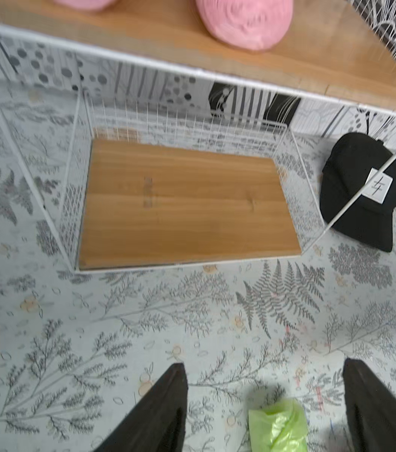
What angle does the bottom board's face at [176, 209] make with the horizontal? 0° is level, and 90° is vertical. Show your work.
Normal (right, down, forward): [0.13, -0.53, -0.84]
Up: [0.15, -0.53, -0.84]
Result: 1 degree
